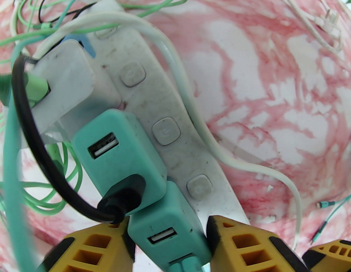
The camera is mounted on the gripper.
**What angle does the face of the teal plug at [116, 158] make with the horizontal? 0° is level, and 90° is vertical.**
2°

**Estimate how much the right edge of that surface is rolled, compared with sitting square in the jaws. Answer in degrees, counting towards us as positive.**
-1

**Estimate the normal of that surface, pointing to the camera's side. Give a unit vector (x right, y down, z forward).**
[0.10, 0.03, -0.99]

